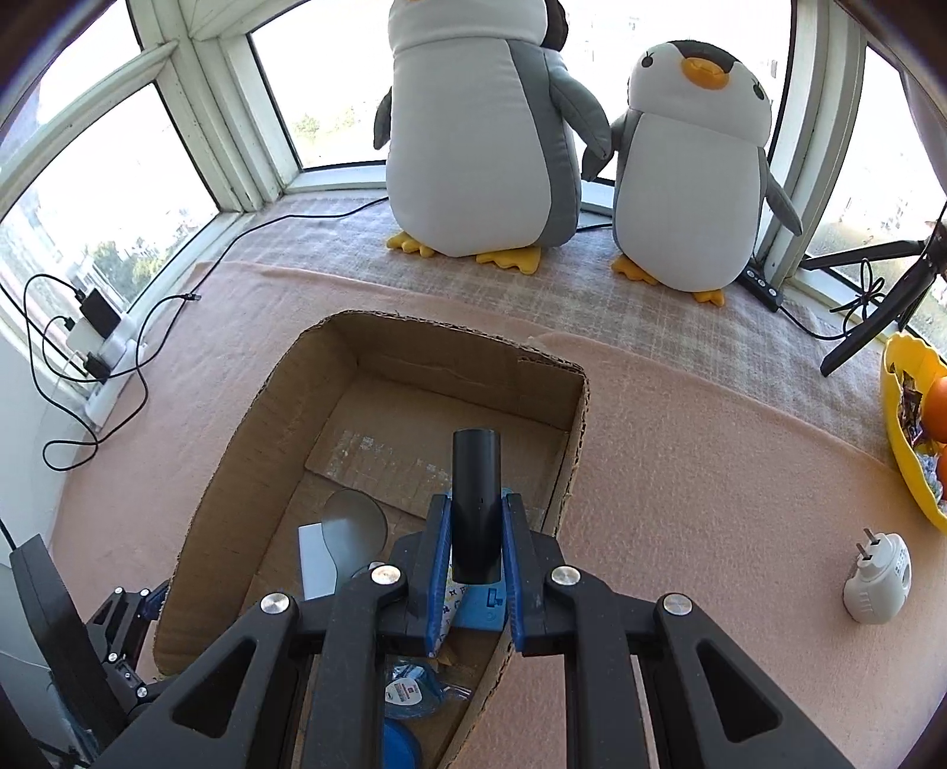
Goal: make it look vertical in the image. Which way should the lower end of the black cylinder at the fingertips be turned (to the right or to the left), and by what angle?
turn it to the right by 1 deg

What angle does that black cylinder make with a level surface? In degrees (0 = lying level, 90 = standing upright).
15 deg

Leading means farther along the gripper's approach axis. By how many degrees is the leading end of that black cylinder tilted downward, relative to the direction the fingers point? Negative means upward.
-62

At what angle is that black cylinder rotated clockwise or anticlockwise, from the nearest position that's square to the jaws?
clockwise by 1 deg

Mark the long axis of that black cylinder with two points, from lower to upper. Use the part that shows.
column 476, row 584 and column 478, row 428

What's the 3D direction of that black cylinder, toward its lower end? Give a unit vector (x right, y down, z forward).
[-0.01, 0.95, -0.30]

